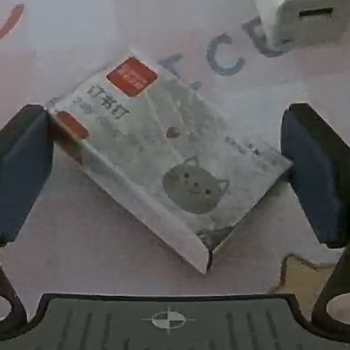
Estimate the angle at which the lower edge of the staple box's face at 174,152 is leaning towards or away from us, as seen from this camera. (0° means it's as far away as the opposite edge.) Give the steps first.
Normal (right, down, forward): (0.02, -0.49, -0.87)
Result: 31 deg towards us
